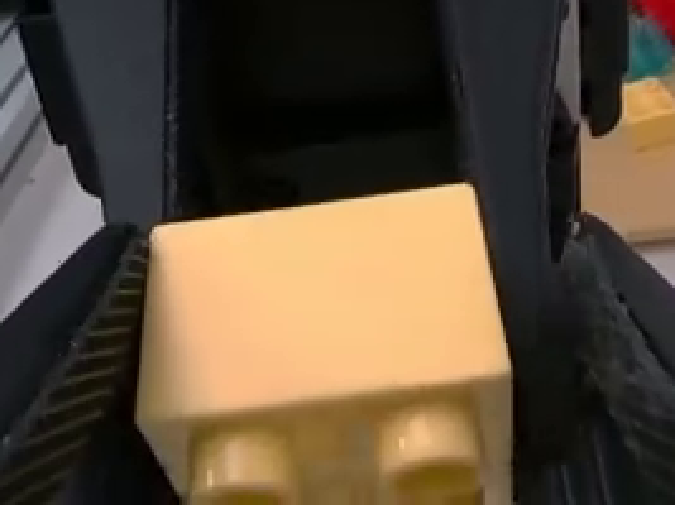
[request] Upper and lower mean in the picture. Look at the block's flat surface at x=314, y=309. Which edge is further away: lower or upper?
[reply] Upper.
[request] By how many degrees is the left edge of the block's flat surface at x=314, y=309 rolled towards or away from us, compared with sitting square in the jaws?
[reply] Away by 2°.
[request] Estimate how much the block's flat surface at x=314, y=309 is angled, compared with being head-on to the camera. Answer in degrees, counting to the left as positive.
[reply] 5
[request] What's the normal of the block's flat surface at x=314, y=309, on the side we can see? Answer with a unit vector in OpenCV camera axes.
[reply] [-0.06, -0.46, -0.88]
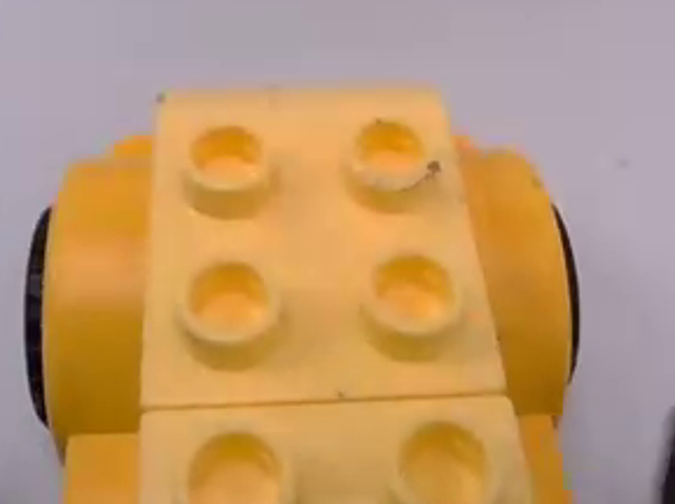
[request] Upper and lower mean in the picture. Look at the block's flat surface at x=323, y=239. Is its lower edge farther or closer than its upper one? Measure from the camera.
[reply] Closer.
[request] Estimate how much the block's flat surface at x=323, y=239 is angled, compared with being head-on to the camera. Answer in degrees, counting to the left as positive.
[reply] -2
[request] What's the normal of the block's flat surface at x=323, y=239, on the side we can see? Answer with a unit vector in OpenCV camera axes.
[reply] [0.04, -0.54, -0.84]
